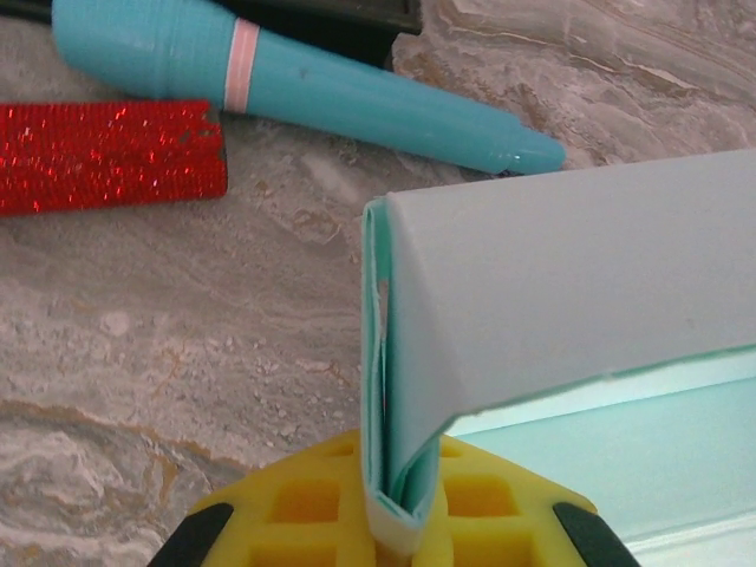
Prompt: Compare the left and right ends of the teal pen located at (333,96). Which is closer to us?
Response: left

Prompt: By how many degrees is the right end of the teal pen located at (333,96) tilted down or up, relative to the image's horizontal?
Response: 16 deg down

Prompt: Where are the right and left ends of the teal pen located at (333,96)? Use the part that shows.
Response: (562,162) and (52,16)

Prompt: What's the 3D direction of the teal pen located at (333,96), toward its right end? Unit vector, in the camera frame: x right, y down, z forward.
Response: x=0.92, y=0.12, z=0.37

